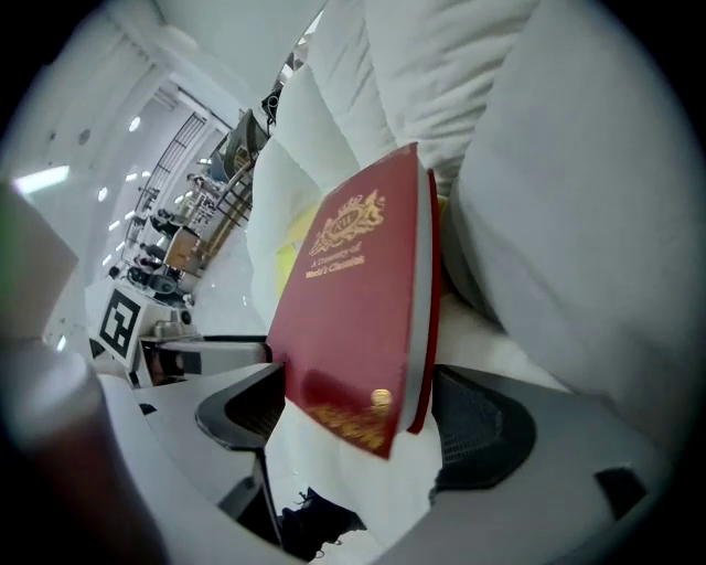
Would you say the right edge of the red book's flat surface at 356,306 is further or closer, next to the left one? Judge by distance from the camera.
Closer
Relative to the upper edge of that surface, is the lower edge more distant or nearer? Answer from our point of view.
Nearer
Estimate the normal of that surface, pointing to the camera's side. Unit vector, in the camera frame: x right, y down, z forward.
(-0.66, -0.39, -0.64)
